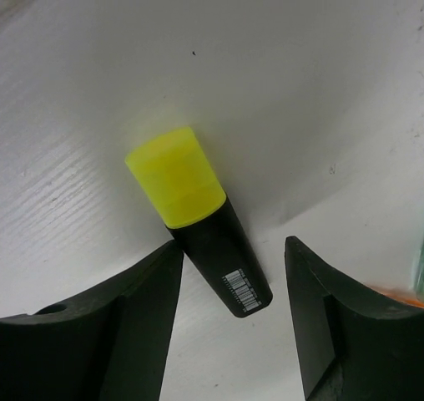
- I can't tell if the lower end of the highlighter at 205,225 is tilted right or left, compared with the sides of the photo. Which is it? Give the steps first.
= Ends: lower 257,312; upper 153,139
Result: right
